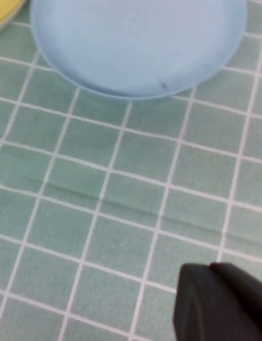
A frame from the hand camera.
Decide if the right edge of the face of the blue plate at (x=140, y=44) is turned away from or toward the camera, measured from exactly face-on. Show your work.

Normal (right, down, forward): [0.13, -0.34, -0.93]
Result: away

